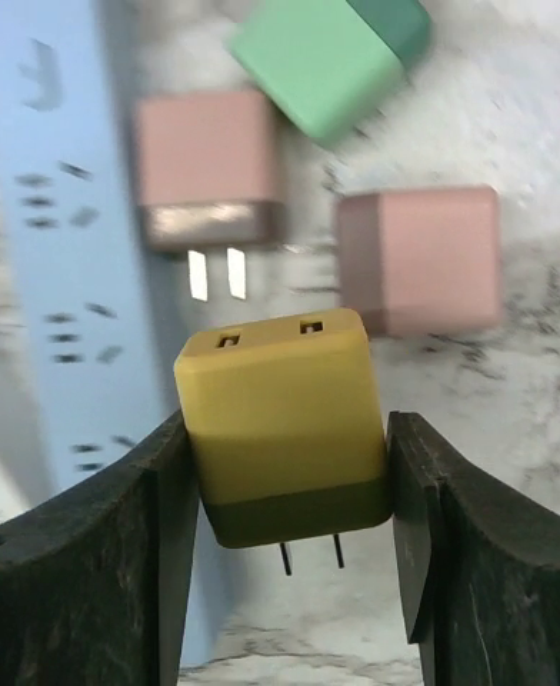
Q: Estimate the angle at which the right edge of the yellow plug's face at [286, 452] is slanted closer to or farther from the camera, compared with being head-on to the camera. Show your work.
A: Normal (right, down, forward): (-0.03, 0.32, -0.95)
Result: 1° closer.
